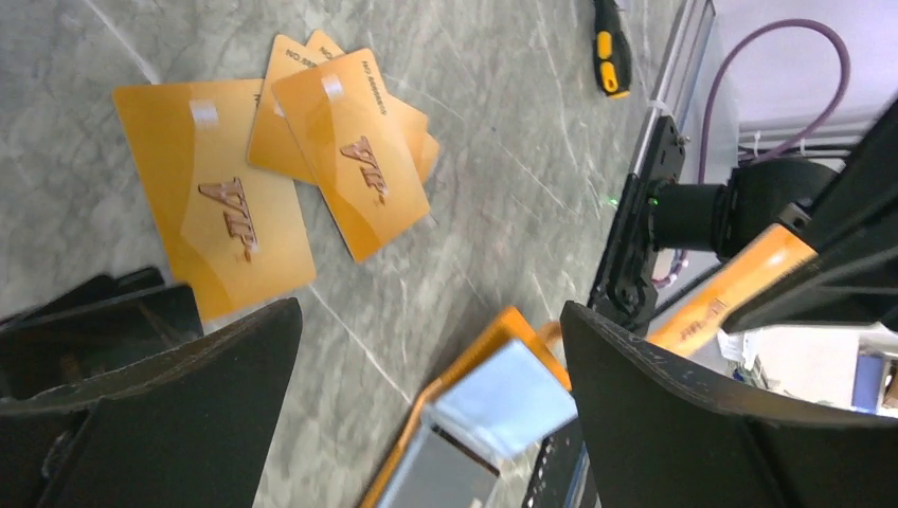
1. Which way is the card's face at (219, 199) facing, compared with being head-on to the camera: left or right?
Right.
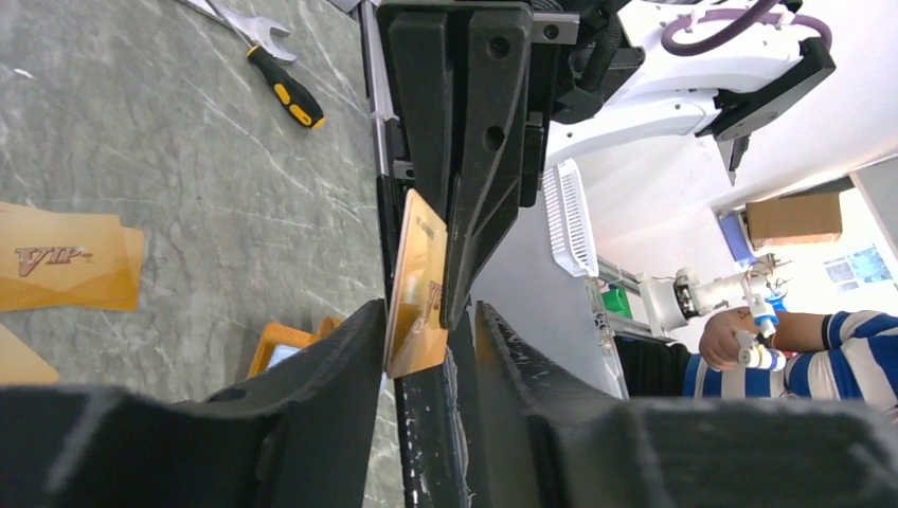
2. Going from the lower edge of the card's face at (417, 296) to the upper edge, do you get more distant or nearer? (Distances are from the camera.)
Nearer.
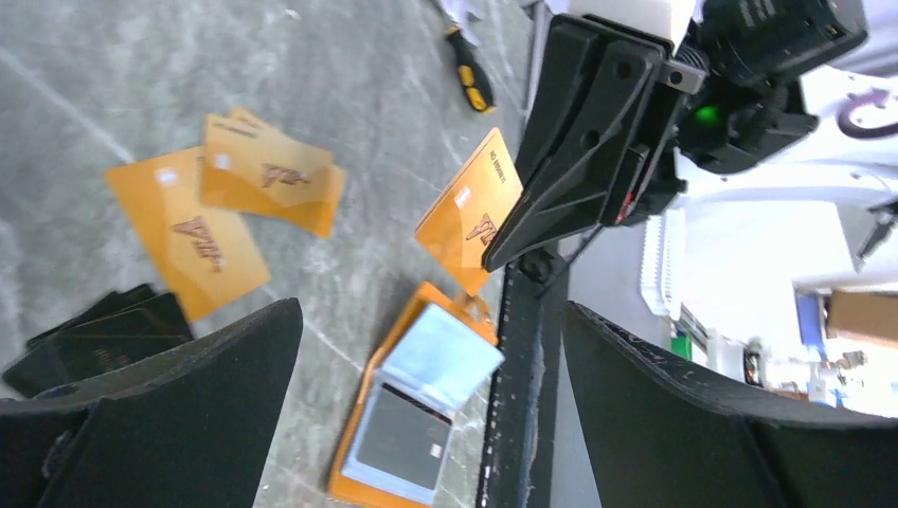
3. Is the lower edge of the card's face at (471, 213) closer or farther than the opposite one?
Farther.
